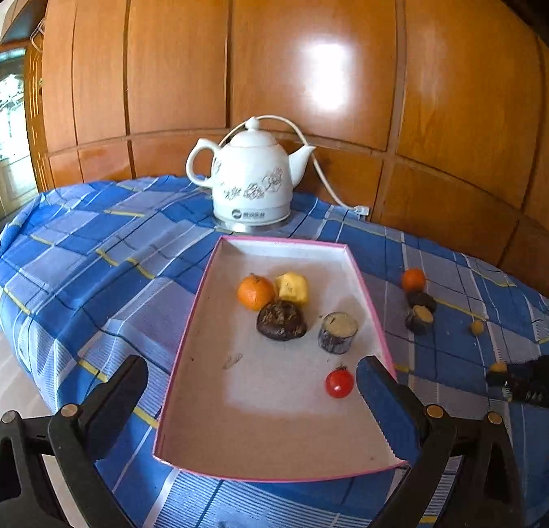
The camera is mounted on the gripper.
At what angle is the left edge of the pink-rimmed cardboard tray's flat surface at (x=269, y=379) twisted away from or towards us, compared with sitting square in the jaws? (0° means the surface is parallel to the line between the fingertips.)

0°

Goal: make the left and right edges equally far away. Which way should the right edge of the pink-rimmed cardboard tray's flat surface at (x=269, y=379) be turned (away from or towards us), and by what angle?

turn it 5° towards us

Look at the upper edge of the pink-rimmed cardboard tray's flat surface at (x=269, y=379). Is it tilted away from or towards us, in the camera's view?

away

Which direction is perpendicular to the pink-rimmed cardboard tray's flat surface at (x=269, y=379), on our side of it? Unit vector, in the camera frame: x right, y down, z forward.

[0.08, -0.81, -0.58]

